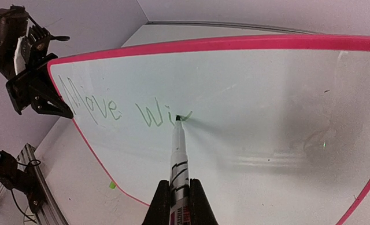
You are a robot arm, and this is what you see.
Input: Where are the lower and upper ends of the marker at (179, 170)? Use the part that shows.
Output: (180, 224) and (179, 115)
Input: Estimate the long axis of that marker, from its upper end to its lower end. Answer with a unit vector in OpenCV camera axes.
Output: (0.03, 0.47, -0.88)
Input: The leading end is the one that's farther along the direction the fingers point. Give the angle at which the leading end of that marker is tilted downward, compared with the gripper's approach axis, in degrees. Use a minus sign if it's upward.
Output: 6
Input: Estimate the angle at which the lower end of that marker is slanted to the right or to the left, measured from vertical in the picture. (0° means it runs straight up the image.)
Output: 0°
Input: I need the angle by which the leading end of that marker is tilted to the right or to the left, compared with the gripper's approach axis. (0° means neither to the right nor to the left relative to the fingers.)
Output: left by 1°
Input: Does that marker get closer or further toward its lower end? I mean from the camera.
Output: closer
